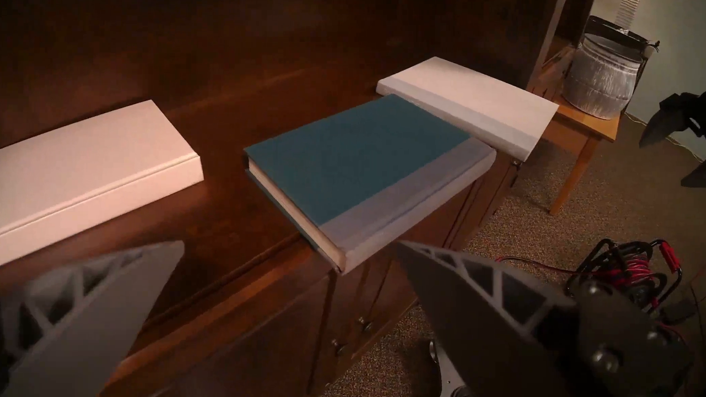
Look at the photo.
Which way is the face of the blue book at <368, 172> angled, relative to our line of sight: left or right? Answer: right
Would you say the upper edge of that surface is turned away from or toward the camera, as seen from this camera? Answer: away
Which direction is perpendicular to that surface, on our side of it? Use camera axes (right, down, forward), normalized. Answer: (0.16, -0.70, -0.70)
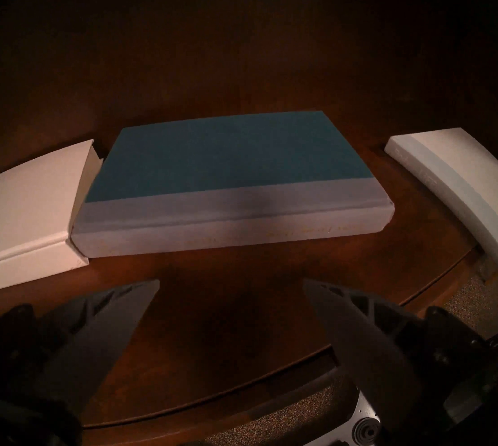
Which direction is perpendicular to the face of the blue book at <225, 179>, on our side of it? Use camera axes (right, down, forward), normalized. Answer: (0.02, -0.63, -0.78)
